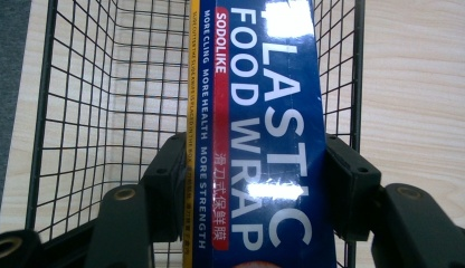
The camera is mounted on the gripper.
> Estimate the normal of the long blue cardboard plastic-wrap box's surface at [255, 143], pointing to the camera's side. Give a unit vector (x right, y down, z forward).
(0.14, -0.22, -0.97)
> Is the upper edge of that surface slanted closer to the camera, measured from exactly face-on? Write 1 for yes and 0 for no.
0
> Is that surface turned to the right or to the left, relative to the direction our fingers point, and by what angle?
Right by 8°
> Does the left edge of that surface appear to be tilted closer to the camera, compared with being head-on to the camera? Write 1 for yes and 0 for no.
1
